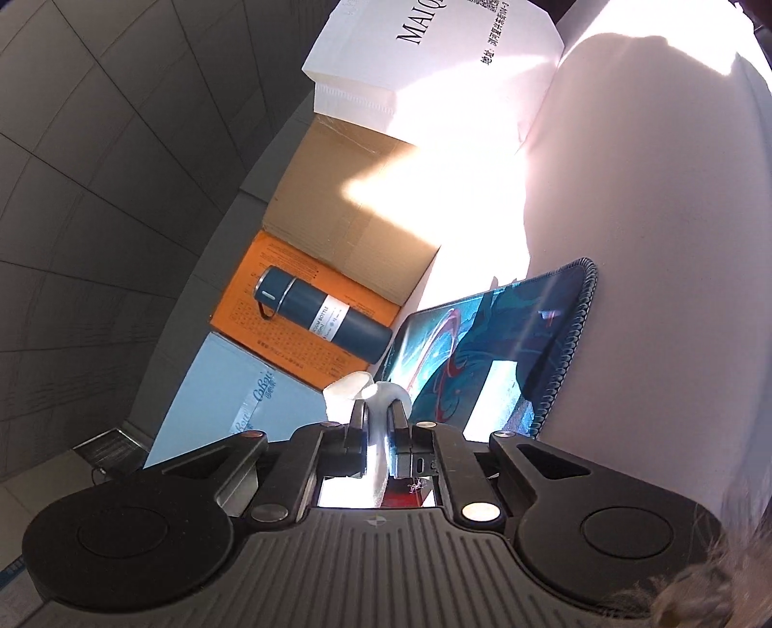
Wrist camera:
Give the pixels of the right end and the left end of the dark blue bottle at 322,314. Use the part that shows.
385,349 and 259,279
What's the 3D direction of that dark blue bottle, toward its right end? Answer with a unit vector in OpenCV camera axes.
[0.86, 0.49, 0.15]
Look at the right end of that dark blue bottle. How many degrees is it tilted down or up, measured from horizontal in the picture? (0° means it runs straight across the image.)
29 degrees down
